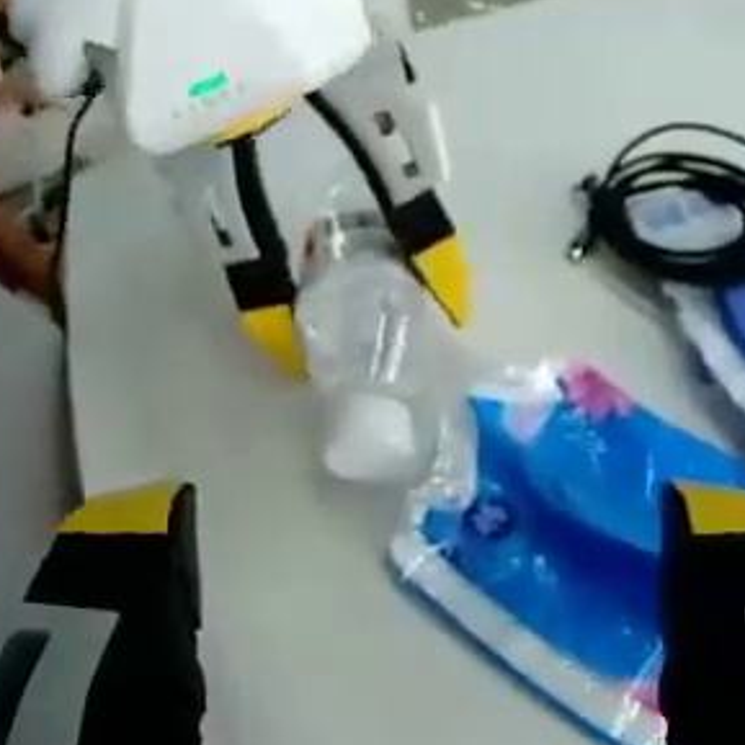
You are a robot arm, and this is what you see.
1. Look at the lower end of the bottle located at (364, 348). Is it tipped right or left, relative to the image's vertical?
Right.
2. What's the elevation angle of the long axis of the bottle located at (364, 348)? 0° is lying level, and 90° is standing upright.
20 deg.
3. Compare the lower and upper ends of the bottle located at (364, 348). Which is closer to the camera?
The lower end.
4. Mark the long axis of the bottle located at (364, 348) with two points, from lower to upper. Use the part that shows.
(387, 482) and (344, 213)
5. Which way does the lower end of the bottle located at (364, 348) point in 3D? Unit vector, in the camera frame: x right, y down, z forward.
x=0.15, y=0.93, z=-0.35
